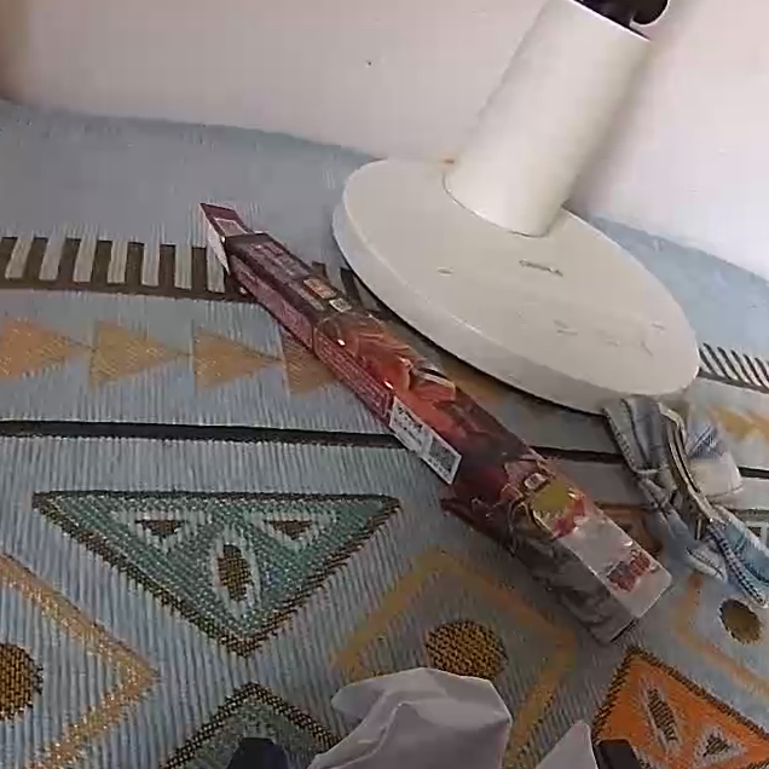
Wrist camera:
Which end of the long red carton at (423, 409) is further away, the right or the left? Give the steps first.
Ends: left (199, 209); right (640, 618)
Axis, right to left (right, down, forward): [-0.67, -0.63, 0.39]
Result: Left
